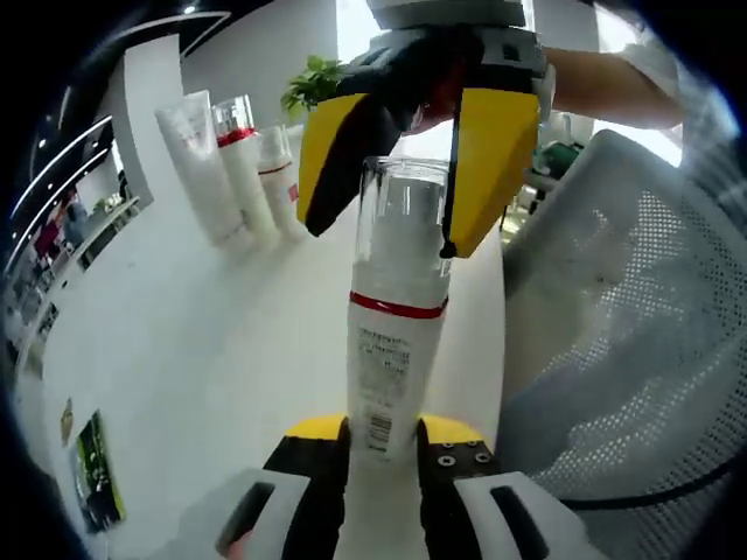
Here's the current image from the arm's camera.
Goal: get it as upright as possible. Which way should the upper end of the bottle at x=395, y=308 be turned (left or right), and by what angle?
turn it left by 7 degrees

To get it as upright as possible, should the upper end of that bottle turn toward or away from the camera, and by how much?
turn it toward the camera by 30 degrees

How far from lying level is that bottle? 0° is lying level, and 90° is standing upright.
60 degrees

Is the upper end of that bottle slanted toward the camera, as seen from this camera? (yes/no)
yes

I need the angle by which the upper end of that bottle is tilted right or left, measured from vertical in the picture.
right by 5 degrees

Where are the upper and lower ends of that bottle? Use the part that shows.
x=406, y=158 and x=382, y=458

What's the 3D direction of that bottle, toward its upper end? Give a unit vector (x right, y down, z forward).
x=0.05, y=-0.97, z=-0.25

